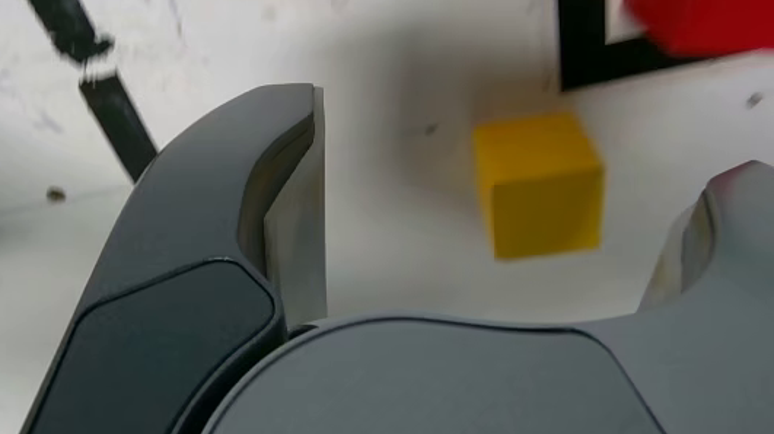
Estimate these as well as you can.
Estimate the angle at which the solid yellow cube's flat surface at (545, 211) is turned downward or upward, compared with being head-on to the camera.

Down by 39 degrees

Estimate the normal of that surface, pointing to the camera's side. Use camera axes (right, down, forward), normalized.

[0.07, 0.62, -0.79]

